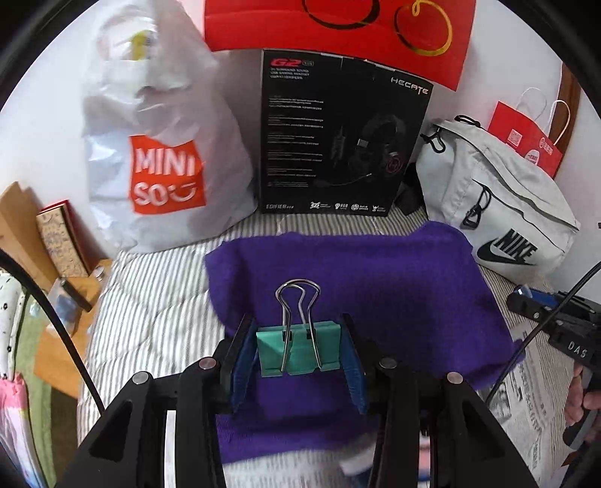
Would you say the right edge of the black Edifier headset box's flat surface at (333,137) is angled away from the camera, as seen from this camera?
yes

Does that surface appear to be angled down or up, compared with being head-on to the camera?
down

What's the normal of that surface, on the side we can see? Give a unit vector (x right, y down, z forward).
(0.10, 0.73, -0.67)

